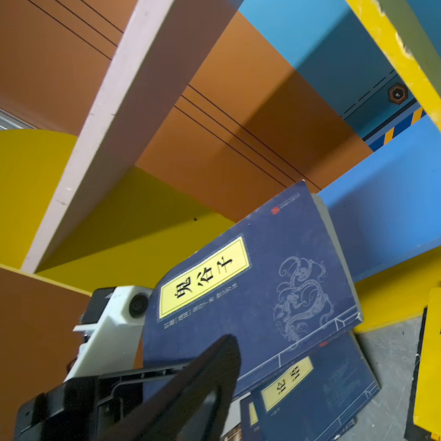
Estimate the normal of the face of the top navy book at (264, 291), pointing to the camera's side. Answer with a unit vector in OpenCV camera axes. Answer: (-0.67, -0.38, -0.64)
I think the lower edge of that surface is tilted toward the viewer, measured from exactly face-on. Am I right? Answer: Yes.
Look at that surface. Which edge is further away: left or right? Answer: The left edge.
